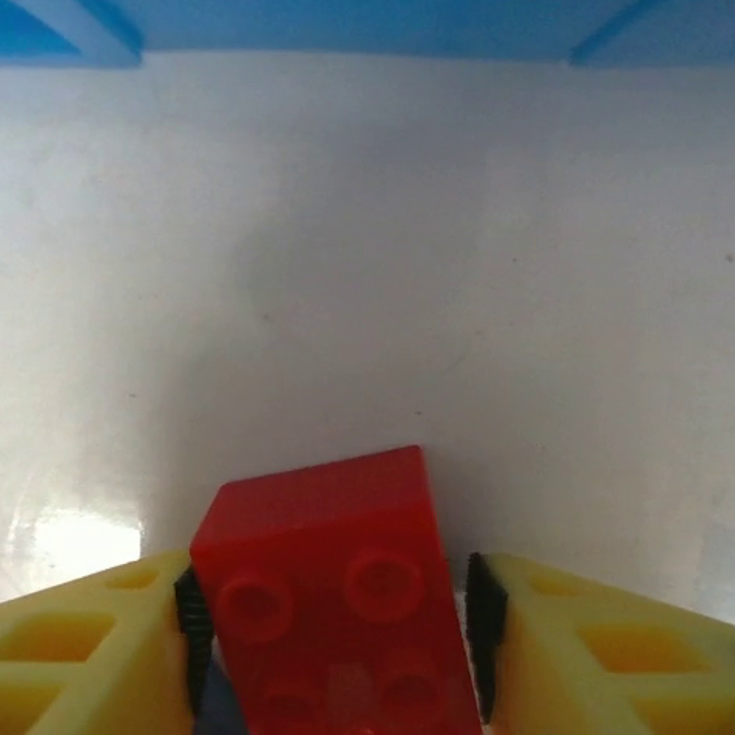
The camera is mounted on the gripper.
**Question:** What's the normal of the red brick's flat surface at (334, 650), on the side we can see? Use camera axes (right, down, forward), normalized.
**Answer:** x=-0.01, y=0.22, z=-0.98

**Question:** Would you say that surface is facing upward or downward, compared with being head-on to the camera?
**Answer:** down

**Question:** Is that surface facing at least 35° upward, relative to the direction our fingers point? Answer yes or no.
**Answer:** no

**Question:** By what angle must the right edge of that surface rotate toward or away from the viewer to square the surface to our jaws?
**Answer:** turn it 3° away from the viewer

